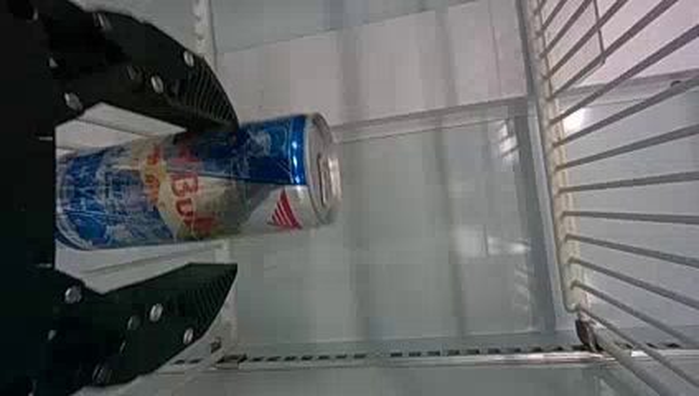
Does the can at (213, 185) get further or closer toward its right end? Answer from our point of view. Closer
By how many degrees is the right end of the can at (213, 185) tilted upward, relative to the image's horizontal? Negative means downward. 7
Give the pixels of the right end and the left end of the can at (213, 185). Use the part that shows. (339, 170) and (49, 205)
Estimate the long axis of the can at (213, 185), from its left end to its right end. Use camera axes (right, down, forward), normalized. (0.98, -0.11, -0.17)
